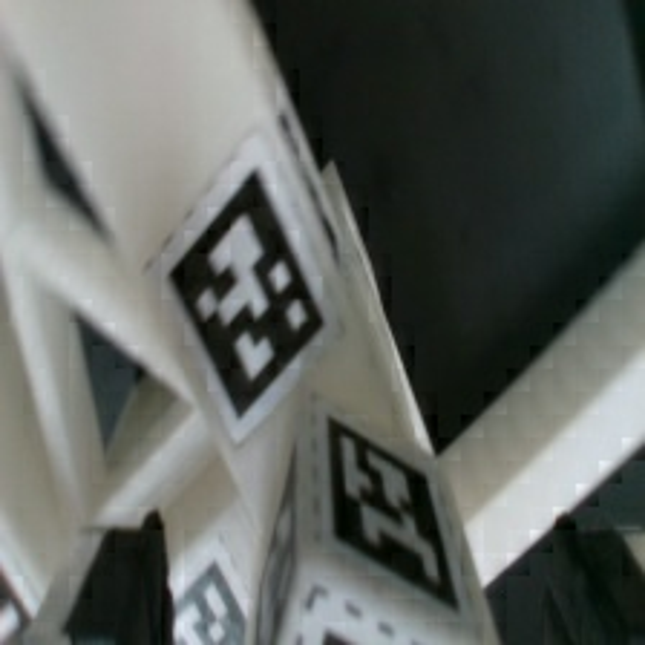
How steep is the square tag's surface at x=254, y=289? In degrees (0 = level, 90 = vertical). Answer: 4°.
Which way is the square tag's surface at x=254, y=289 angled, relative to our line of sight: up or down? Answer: Down.
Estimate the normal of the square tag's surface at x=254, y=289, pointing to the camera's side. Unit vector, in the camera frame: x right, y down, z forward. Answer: (0.01, 0.32, -0.95)
